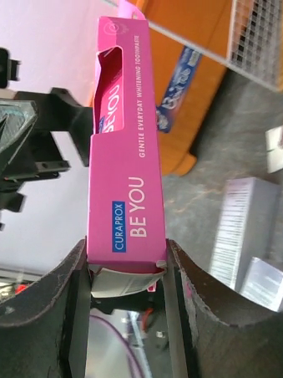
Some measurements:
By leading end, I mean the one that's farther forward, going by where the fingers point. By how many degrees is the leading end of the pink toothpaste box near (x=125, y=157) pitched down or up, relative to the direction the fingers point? up by 10°
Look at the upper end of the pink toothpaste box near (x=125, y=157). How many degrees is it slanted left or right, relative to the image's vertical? 0°
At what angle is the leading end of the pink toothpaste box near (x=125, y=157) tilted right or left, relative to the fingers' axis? 0°
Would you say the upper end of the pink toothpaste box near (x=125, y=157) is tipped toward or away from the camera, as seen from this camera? away from the camera
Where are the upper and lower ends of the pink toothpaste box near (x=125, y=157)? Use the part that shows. (x=124, y=2) and (x=125, y=296)
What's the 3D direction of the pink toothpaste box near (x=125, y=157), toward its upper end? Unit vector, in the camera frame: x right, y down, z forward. (-0.03, -0.85, 0.53)
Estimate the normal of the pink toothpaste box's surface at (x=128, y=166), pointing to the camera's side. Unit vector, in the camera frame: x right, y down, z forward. (0.11, -0.51, -0.85)
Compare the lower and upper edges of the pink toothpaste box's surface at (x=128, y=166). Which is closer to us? the lower edge
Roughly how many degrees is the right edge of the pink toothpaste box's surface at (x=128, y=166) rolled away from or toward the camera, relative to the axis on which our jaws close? away from the camera by 5°
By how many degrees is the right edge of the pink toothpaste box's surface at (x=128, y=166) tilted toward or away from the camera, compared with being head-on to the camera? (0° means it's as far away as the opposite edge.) away from the camera by 5°
